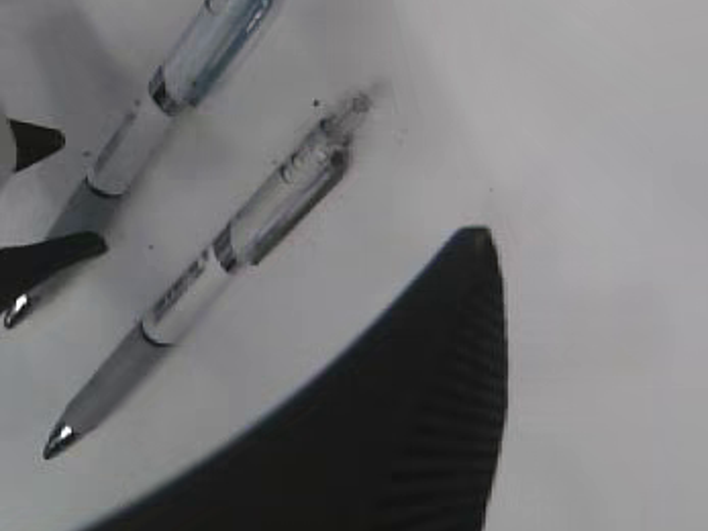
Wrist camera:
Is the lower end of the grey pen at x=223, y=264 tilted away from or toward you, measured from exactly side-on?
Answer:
Away.
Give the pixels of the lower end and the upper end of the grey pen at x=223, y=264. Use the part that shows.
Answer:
x=42, y=455 and x=376, y=104
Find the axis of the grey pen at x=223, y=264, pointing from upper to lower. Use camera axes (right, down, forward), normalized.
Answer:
(-0.62, 0.65, 0.44)
